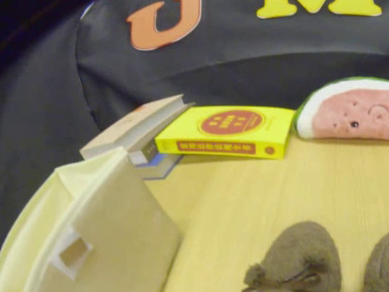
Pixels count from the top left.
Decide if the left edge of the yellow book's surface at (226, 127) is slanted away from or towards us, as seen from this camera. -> away from us
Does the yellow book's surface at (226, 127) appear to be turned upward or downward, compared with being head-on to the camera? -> upward
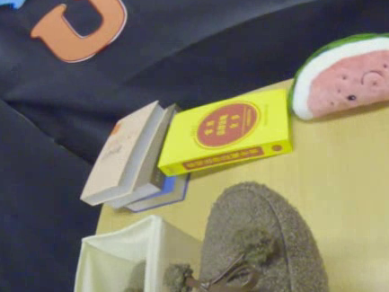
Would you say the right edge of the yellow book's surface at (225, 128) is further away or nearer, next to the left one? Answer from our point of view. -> nearer
